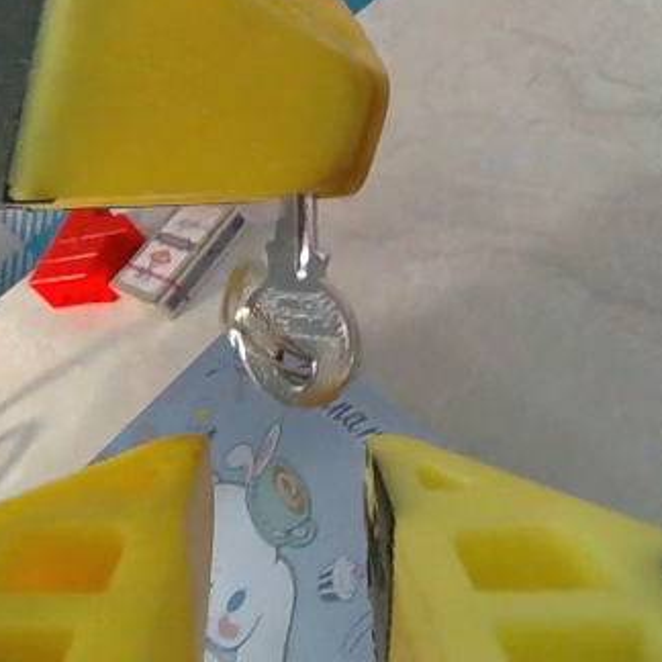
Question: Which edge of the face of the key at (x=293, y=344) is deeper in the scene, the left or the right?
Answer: The left edge

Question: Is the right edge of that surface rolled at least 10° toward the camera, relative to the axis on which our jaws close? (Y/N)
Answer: Y

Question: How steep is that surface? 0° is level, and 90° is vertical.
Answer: 56°

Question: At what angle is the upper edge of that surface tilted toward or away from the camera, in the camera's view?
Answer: Toward the camera by 23°

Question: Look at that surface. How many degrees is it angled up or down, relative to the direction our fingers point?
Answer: Up by 15°

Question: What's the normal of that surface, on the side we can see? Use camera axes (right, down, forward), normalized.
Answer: x=-0.38, y=0.34, z=-0.86

